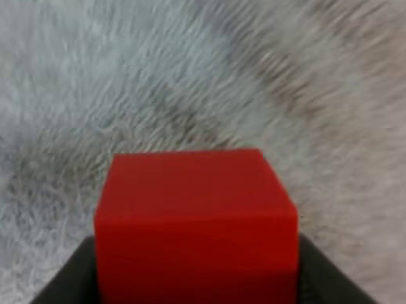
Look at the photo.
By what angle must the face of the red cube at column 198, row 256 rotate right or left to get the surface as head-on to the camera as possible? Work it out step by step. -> Normal (right, down, forward): (0.10, 0.22, -0.97)
Result: turn it left by 6 deg
